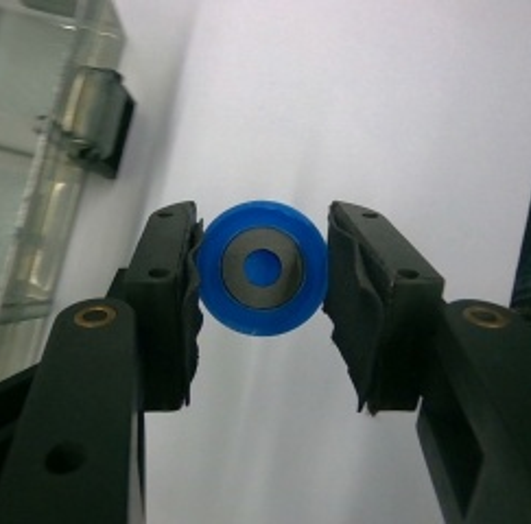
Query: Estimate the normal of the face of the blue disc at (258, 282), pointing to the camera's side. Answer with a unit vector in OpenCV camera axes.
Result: x=0.10, y=0.09, z=-0.99
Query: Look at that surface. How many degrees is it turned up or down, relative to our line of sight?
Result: down by 8°
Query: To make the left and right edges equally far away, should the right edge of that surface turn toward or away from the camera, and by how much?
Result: turn it toward the camera by 5°
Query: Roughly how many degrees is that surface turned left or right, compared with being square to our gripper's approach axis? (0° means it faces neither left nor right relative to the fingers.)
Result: right by 2°
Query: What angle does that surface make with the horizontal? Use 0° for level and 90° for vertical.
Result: 9°
